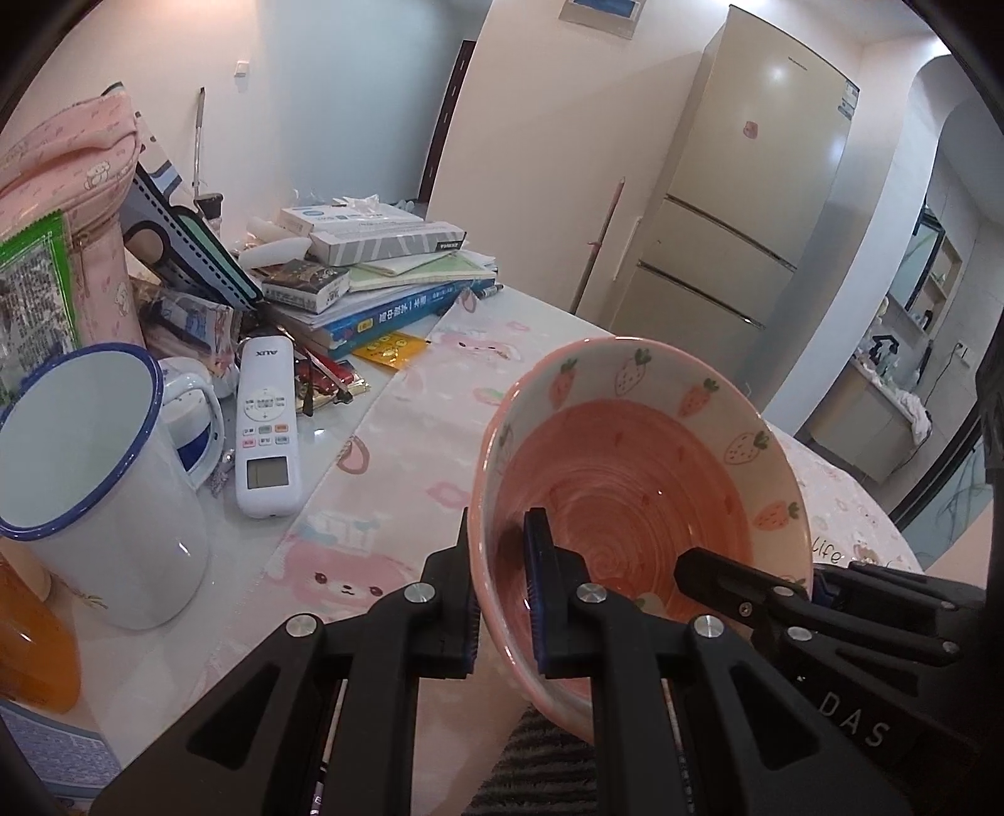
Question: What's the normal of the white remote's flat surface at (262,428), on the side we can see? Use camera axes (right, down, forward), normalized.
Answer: x=0.34, y=-0.67, z=-0.66

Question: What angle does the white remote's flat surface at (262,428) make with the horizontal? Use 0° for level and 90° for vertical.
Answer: 6°.

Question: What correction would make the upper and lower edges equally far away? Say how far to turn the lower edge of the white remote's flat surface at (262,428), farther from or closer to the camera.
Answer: Turn it 39° farther from the camera.

